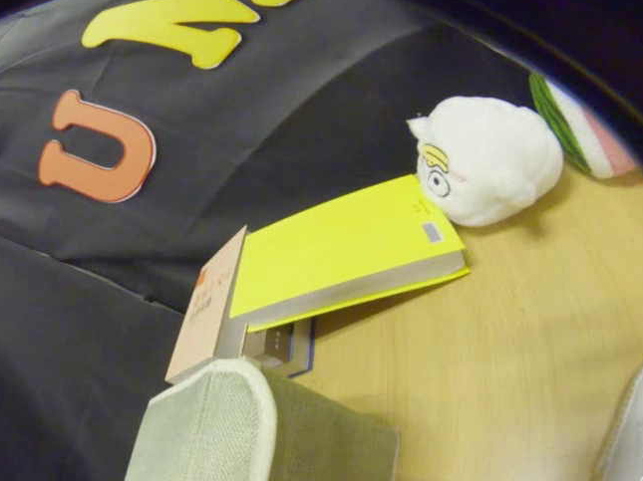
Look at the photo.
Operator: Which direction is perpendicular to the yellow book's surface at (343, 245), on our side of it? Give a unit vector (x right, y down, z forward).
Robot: [-0.45, -0.70, -0.55]
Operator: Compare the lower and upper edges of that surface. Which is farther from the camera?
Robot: upper
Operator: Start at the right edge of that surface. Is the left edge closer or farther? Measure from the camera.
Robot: farther
